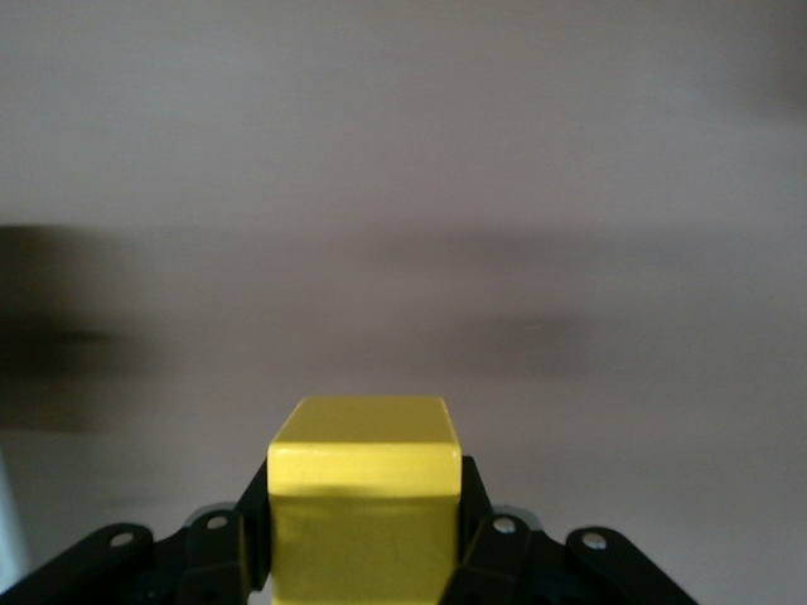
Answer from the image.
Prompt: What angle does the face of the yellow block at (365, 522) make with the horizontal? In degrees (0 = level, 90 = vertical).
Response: 15°.

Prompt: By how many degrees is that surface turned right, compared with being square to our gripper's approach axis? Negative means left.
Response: -1

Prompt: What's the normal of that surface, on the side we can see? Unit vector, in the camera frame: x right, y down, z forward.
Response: x=-0.01, y=0.01, z=-1.00

